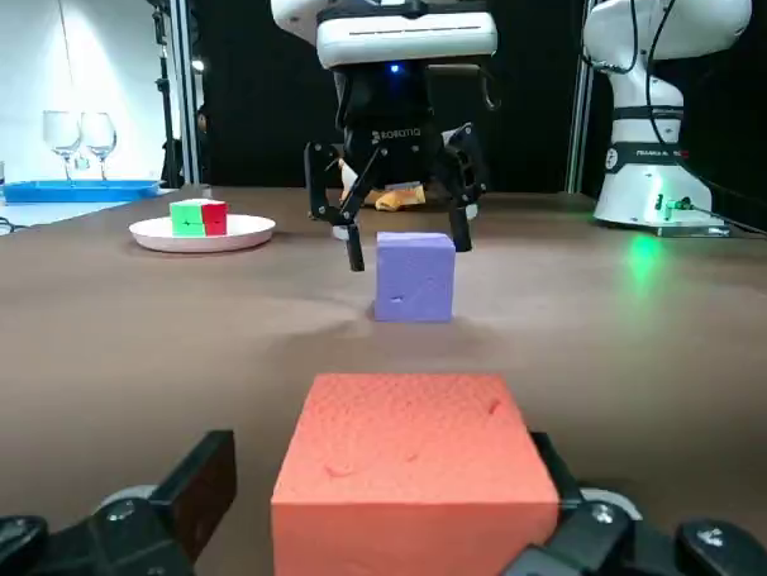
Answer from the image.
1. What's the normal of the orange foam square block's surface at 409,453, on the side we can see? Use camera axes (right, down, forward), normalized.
[0.01, -0.95, -0.30]
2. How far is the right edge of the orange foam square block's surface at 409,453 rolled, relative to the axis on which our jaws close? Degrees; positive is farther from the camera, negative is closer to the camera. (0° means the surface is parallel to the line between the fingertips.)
2
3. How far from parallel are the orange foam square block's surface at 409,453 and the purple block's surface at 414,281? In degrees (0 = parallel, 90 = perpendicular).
88°
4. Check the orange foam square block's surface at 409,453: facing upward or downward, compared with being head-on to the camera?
up
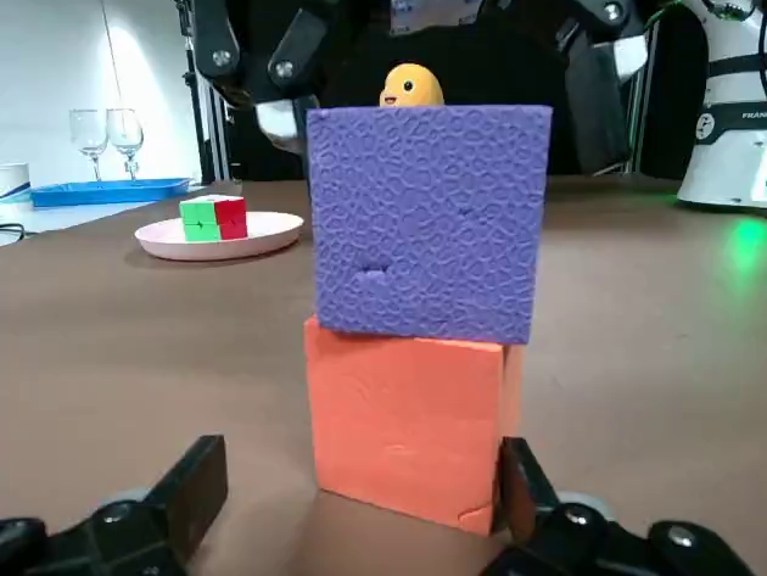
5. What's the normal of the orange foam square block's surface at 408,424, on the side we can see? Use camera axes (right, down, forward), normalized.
[-0.33, 0.31, -0.89]
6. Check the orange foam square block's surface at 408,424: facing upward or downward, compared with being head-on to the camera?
down
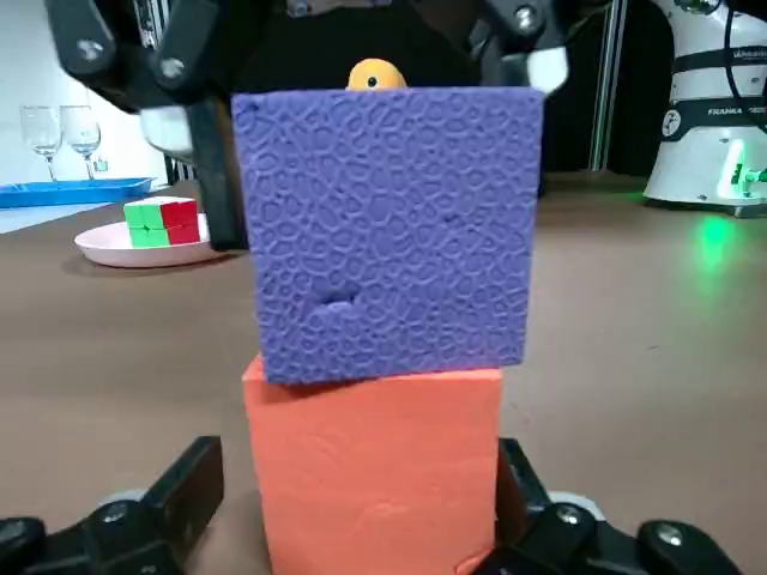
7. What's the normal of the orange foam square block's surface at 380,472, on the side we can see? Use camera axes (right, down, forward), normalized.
[0.00, 0.28, -0.96]
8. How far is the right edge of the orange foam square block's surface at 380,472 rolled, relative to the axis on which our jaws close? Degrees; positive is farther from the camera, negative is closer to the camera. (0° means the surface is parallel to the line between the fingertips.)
1
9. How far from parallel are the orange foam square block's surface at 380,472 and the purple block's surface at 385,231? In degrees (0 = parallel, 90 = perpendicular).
5°
